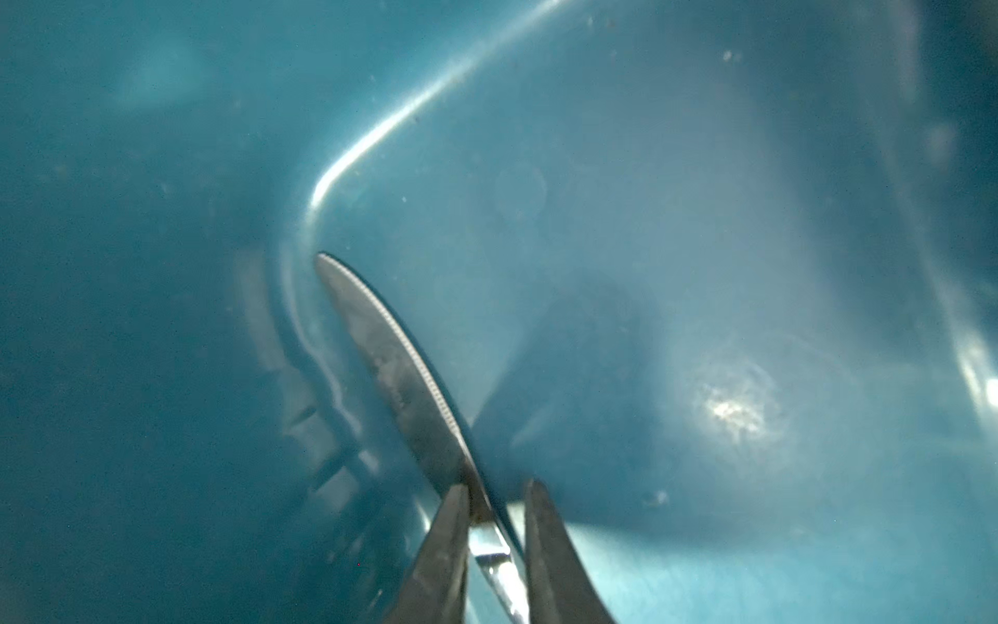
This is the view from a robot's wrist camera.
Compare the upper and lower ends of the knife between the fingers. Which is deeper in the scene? lower
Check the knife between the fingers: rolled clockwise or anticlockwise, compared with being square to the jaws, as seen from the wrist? anticlockwise
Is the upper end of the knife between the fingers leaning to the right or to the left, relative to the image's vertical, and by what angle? left by 30°
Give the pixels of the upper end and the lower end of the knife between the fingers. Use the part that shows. 328,249 and 536,614
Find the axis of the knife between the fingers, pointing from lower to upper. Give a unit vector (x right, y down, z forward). (-0.50, -0.86, -0.08)
